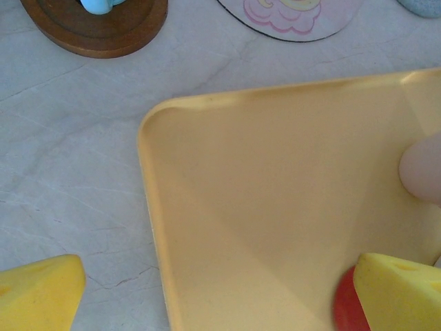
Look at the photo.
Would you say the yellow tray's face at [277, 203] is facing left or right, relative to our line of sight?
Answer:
Right.
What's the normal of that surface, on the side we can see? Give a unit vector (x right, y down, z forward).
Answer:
(0.23, -0.10, -0.97)
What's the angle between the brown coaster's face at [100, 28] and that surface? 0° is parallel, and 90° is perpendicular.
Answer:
1°.
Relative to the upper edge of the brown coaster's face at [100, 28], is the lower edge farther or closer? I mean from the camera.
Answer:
Closer.
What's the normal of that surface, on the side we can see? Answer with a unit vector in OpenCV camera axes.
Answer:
(0.25, -0.11, -0.96)
